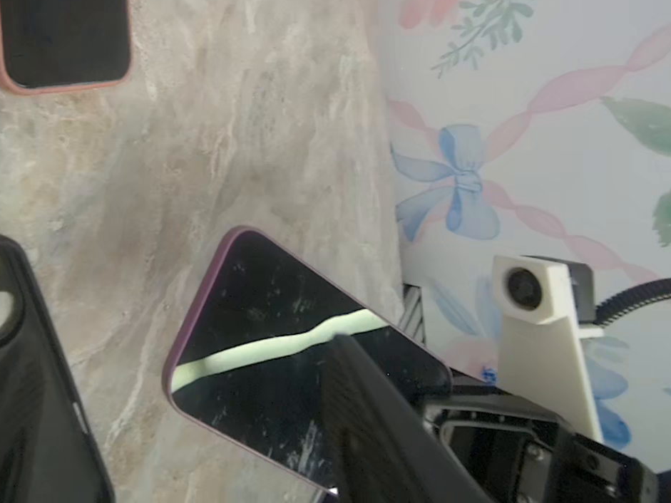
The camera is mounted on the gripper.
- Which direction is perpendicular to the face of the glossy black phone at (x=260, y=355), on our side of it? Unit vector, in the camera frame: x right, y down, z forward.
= (0.67, 0.14, -0.73)
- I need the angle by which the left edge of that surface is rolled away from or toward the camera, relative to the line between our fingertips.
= 25° toward.
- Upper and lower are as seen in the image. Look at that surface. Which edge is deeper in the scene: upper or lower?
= Lower.
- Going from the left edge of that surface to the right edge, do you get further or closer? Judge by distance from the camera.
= Further.
